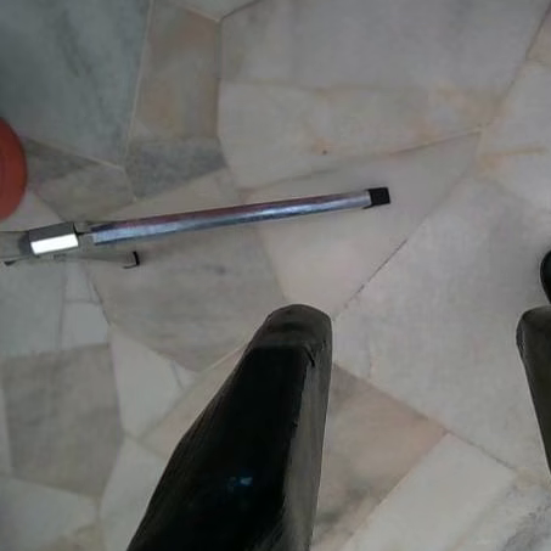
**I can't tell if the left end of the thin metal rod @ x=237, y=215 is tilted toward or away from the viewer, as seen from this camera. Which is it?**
toward

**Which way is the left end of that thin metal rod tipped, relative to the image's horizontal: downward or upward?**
down

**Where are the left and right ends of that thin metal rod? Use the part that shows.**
x=80, y=237 and x=373, y=196

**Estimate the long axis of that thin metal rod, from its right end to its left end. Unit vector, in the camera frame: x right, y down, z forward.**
x=-0.88, y=0.21, z=-0.43

